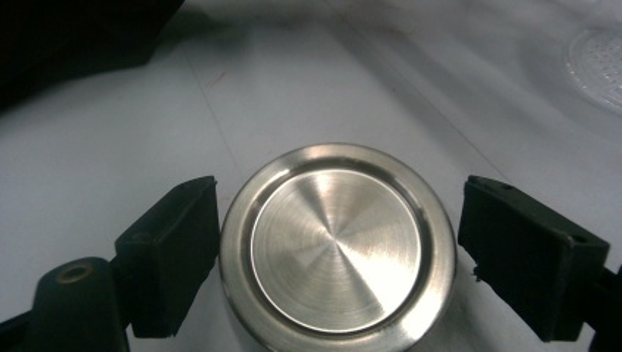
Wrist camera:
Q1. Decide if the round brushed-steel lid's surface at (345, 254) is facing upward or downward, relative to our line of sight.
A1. Upward.

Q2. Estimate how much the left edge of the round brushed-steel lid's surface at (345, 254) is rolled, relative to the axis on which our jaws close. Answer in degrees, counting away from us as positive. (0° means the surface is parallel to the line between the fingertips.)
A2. 5

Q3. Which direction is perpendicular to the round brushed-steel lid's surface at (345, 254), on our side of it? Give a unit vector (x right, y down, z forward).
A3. [-0.08, -0.53, -0.84]

